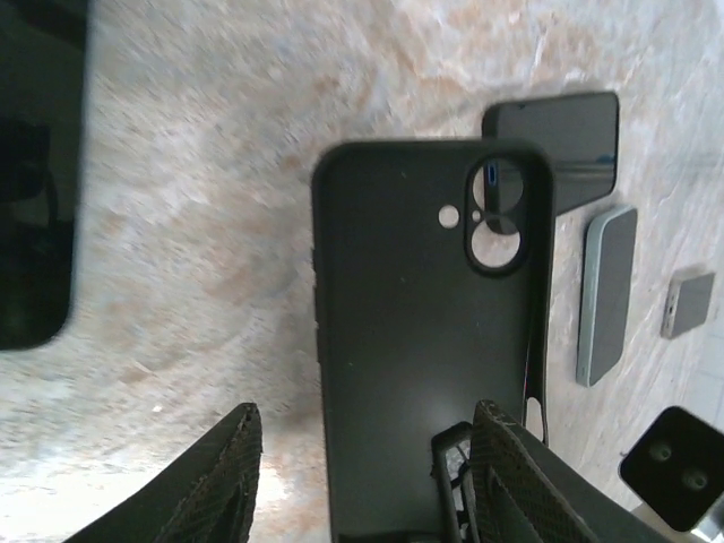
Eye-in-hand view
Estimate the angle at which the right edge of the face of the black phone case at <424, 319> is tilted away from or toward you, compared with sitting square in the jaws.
away by 9 deg
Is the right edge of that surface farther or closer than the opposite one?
farther
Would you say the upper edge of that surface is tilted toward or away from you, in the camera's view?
toward
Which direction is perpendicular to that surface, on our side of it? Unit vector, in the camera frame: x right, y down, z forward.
[0.14, 0.23, -0.96]
